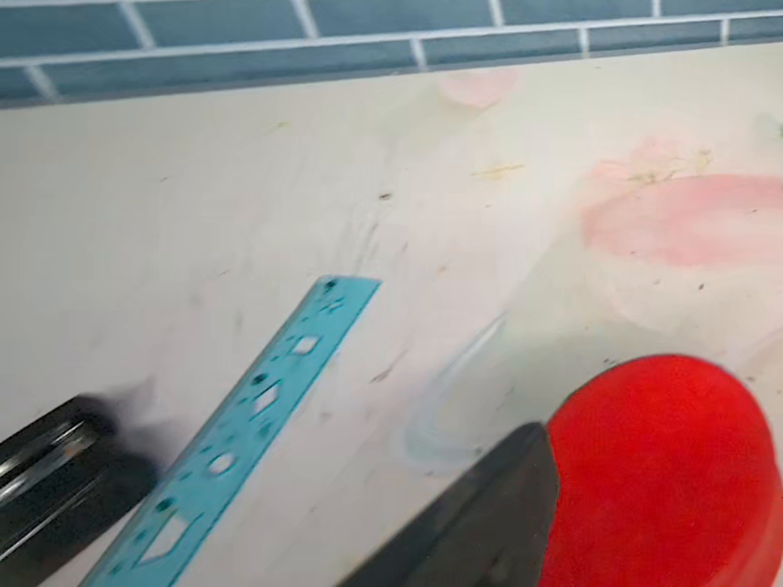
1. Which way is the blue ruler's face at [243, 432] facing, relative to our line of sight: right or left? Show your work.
Normal (right, down, forward): (-0.27, -0.62, -0.73)
Result: Left.
